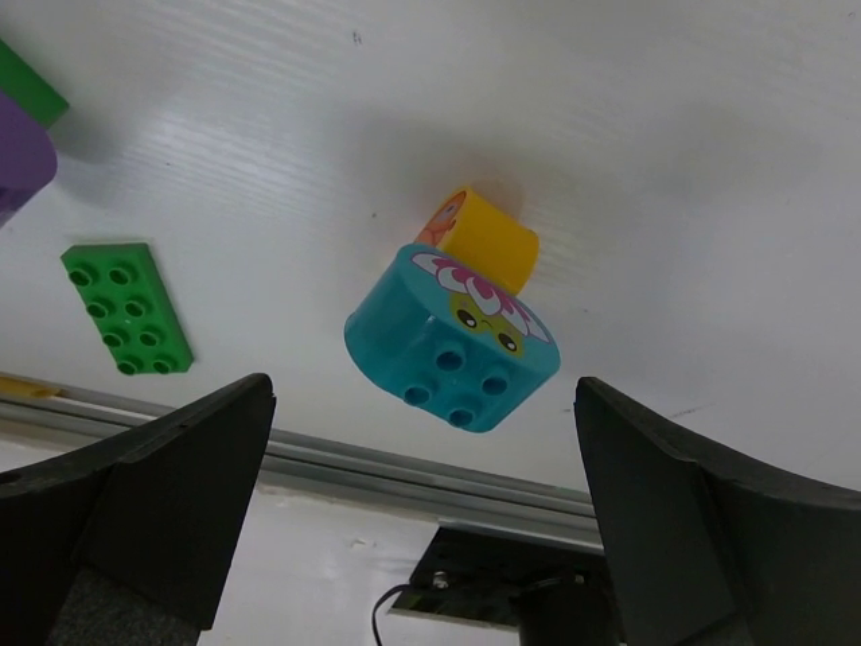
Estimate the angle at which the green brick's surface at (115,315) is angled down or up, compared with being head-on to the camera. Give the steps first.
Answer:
Normal (right, down, forward): [0.06, 0.59, -0.81]
Result: 38 degrees down.
